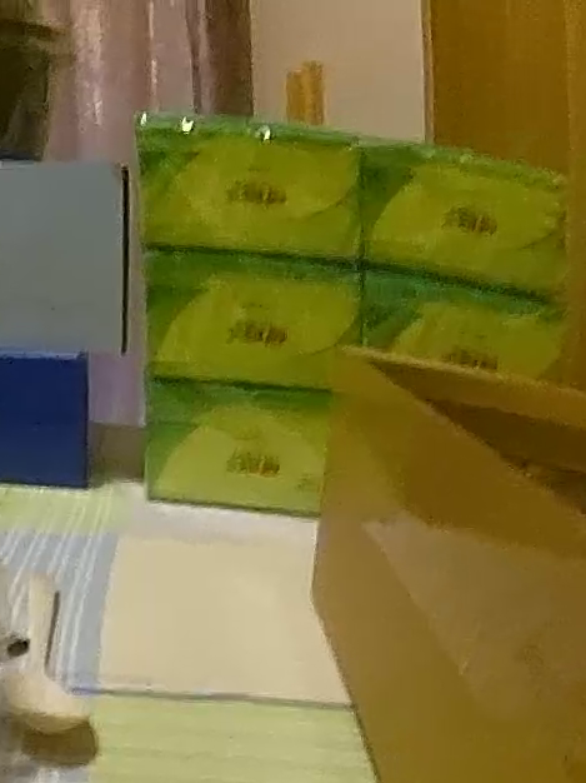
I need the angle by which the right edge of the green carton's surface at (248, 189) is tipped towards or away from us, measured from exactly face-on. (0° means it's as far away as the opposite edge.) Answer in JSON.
{"direction": "away", "degrees": 5}
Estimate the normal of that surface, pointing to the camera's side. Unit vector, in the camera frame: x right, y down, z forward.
(0.11, 0.12, -0.99)
